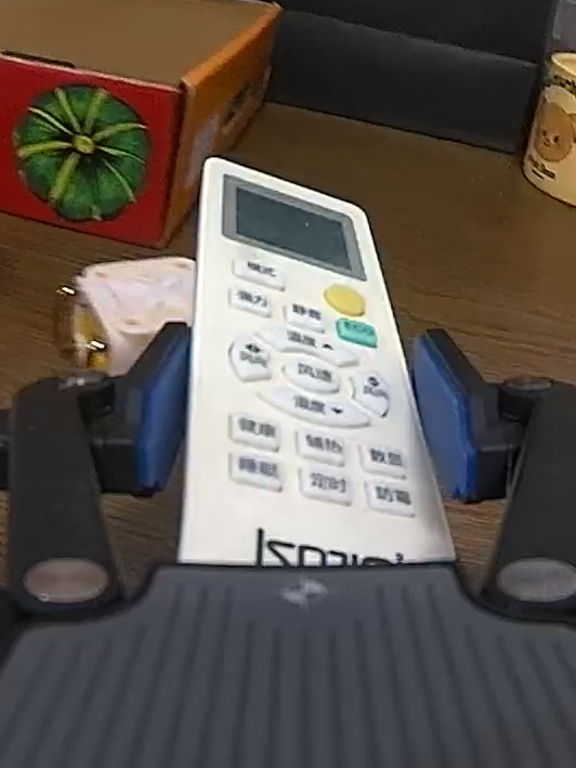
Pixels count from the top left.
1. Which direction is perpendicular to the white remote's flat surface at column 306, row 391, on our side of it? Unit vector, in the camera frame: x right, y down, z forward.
[0.38, -0.70, -0.61]
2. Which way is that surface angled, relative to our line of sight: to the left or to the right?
right
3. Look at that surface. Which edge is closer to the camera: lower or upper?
lower
